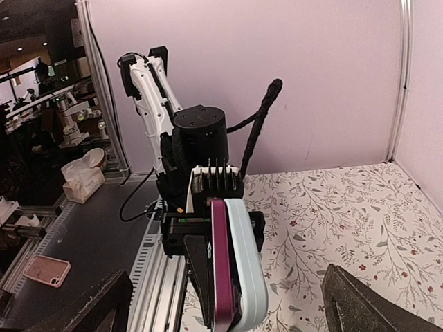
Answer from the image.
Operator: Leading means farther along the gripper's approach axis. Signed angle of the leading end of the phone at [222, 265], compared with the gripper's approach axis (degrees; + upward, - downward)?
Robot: 18
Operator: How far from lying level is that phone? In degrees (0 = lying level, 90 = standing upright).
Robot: 12 degrees
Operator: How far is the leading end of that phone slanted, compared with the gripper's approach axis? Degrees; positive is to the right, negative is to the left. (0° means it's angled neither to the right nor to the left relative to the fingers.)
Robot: -1
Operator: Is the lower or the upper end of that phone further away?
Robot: Upper
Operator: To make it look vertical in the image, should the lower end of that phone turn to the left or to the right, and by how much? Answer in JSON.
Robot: {"turn": "left", "degrees": 1}
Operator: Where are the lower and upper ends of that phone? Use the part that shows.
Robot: [223, 331] and [220, 200]
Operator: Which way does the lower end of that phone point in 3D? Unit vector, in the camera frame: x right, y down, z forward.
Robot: (0.02, 0.69, -0.73)
